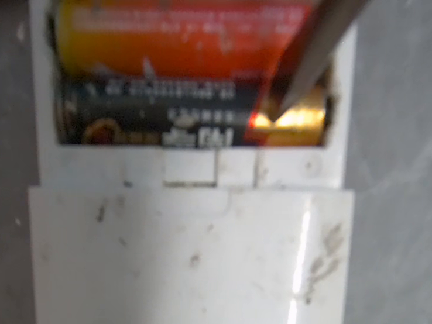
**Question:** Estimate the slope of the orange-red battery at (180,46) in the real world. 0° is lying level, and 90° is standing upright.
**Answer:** 10°

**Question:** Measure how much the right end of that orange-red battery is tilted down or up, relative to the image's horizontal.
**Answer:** 0°

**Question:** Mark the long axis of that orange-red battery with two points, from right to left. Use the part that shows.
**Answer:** (306,47) and (54,46)

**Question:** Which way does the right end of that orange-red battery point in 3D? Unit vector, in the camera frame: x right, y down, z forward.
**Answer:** (1.00, 0.03, 0.03)

